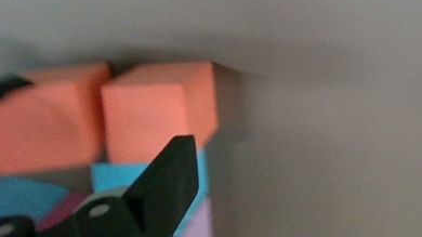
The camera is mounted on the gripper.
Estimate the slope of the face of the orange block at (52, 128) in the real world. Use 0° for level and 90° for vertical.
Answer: 3°
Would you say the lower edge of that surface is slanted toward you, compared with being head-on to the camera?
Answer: no
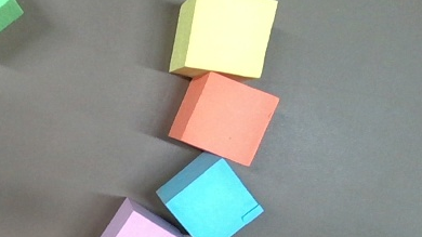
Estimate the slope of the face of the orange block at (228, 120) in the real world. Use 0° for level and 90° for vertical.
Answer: 1°
